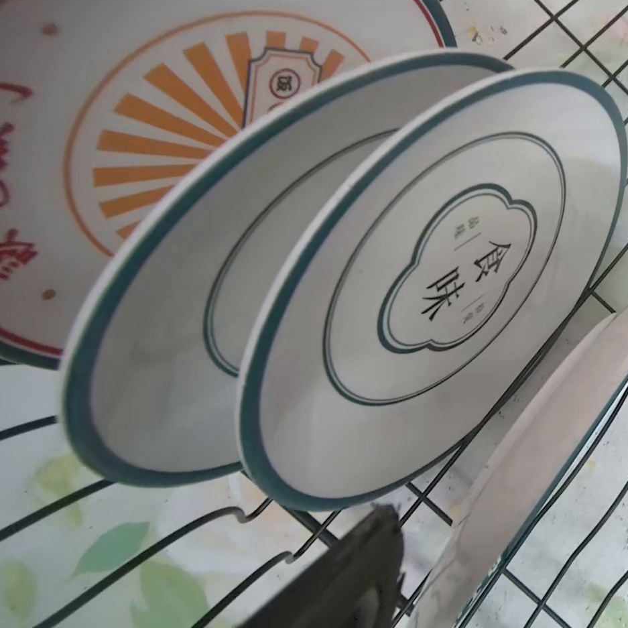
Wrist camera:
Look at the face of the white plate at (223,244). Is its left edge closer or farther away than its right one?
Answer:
Closer.
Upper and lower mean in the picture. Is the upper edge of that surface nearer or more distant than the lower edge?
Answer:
Nearer.
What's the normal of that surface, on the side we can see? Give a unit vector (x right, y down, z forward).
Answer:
(0.65, 0.64, -0.40)
